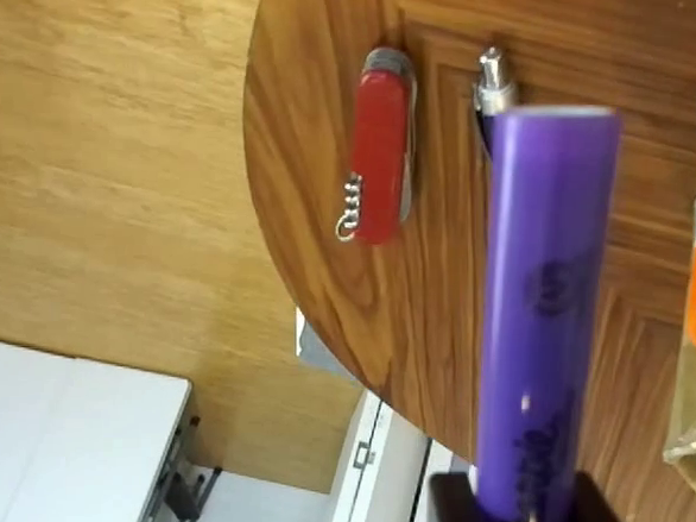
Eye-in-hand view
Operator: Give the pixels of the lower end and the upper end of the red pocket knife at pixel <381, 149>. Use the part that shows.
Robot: <369, 244> and <394, 47>
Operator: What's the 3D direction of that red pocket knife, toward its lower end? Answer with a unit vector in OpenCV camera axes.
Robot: [-0.06, 0.61, 0.79]
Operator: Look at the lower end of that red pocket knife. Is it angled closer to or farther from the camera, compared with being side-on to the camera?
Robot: Farther from the camera
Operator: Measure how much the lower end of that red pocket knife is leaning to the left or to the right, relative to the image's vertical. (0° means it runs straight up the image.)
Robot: 7° to the left
